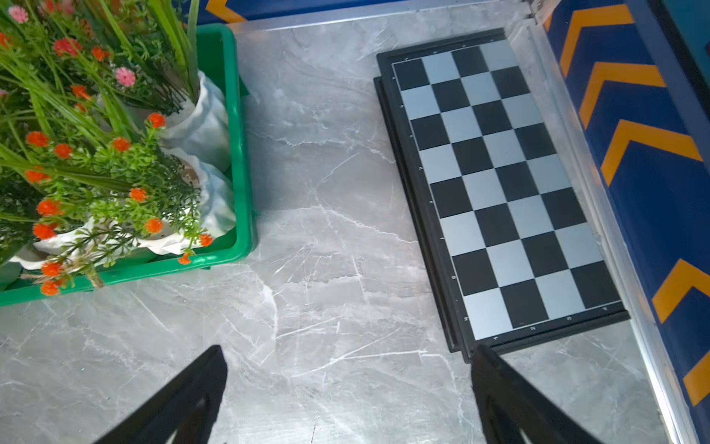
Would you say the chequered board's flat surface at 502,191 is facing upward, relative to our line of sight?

Yep

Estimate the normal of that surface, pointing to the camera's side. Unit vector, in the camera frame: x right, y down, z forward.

(0.01, -0.22, -0.98)

